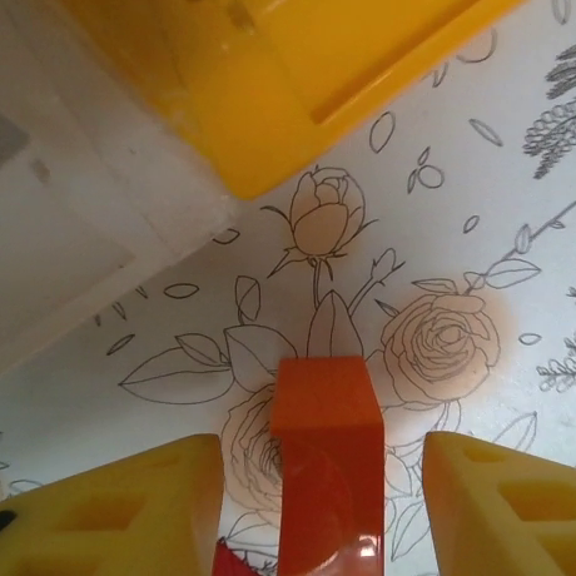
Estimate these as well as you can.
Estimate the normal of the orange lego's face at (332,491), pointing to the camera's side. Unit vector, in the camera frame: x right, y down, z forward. x=-0.06, y=0.08, z=-1.00
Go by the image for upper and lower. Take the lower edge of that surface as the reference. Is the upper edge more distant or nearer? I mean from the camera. Nearer
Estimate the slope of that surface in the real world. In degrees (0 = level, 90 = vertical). 8 deg
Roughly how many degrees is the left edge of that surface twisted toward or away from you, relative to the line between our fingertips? 0 deg
